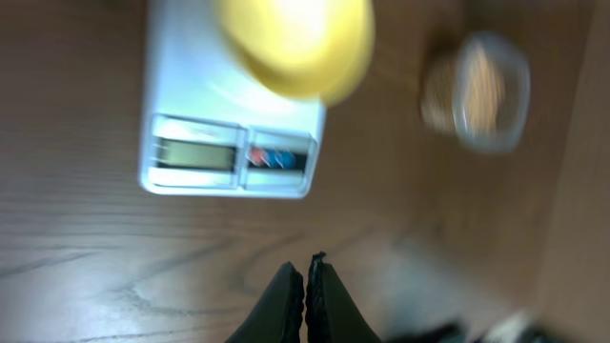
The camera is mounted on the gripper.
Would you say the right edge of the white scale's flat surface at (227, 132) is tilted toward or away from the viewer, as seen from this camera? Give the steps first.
Normal (right, down, forward): [0.53, 0.28, -0.80]
Result: Away.
